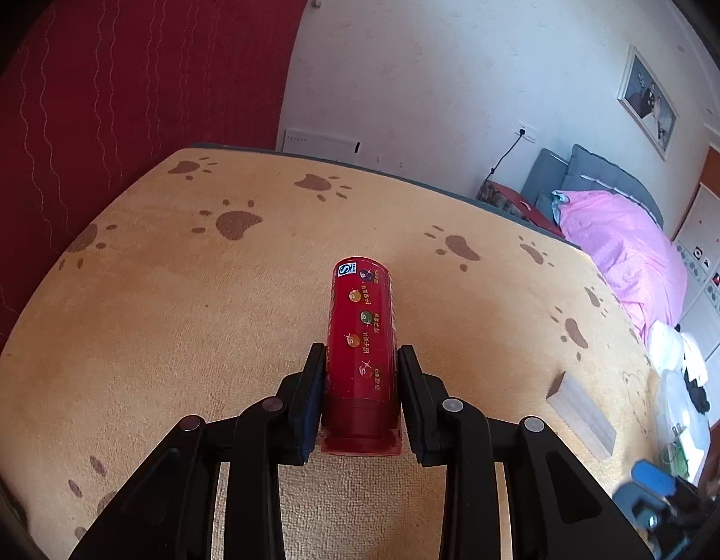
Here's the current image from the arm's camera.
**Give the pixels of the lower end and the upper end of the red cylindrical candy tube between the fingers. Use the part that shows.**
x=361, y=456 and x=361, y=256

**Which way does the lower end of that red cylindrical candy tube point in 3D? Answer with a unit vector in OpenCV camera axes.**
[0.00, 0.78, -0.62]

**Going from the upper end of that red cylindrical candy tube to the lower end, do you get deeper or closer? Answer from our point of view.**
closer

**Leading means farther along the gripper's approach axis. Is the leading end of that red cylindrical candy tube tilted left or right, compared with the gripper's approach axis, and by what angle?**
0°

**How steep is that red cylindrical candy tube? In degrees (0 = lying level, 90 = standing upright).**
8°

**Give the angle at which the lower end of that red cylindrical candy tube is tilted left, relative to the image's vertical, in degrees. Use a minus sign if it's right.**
0

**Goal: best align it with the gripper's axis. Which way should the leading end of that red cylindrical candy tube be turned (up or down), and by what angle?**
turn it 36° down

